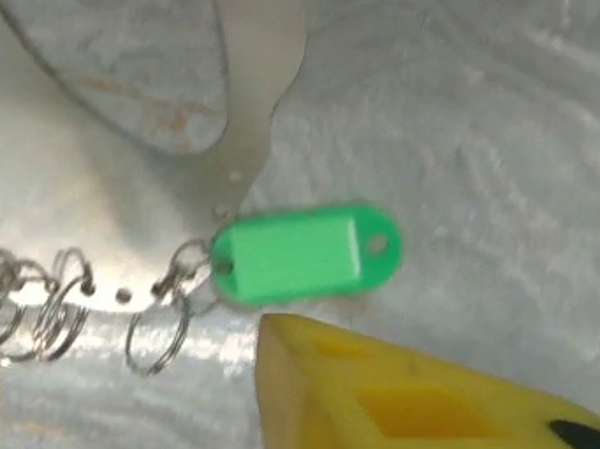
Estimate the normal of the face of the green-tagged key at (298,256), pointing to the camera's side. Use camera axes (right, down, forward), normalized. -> x=0.19, y=0.18, z=-0.97
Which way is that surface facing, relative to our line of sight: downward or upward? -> Down
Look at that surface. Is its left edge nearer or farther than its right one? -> Nearer
